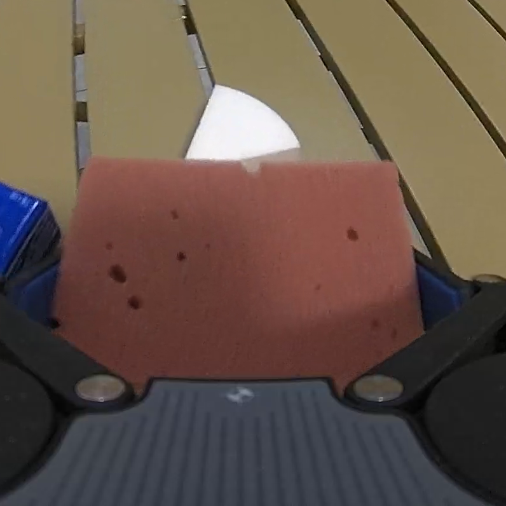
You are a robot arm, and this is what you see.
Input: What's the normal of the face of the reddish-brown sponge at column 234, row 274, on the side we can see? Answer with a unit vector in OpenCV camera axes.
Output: [0.05, -0.36, -0.93]
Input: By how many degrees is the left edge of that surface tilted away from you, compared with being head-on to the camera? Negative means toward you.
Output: -1
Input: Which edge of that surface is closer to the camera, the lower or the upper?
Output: lower
